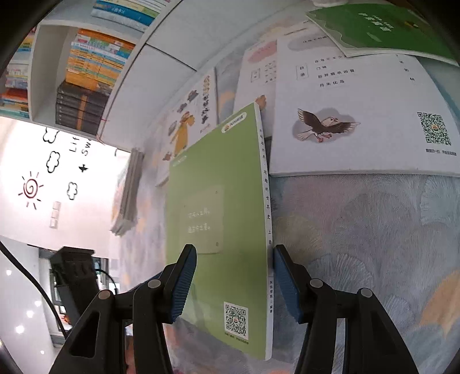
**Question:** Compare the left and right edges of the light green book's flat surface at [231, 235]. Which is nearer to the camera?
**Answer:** Right.

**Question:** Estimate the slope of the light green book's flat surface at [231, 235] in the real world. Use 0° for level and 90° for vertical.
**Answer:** 2°.

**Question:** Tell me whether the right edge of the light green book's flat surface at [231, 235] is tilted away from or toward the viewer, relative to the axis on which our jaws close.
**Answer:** Toward.

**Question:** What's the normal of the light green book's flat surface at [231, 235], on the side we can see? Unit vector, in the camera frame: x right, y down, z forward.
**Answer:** [-0.71, -0.23, -0.66]

